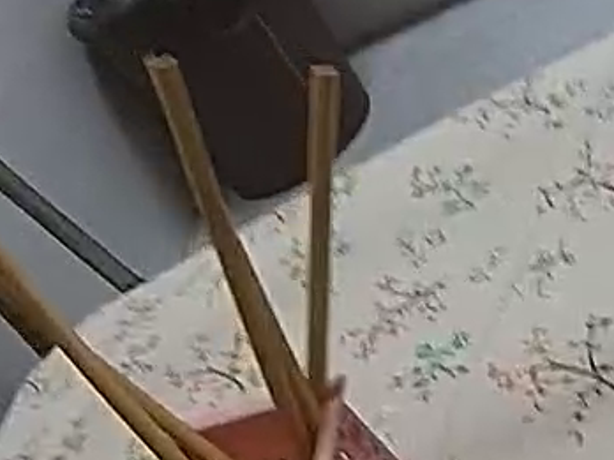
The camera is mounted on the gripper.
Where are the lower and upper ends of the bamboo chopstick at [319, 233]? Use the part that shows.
[316, 402] and [325, 64]

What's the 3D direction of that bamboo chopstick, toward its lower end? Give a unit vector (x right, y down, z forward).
x=-0.02, y=0.95, z=0.31

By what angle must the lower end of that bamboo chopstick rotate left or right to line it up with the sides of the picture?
turn it right by 1°

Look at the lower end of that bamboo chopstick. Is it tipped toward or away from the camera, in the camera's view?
away from the camera

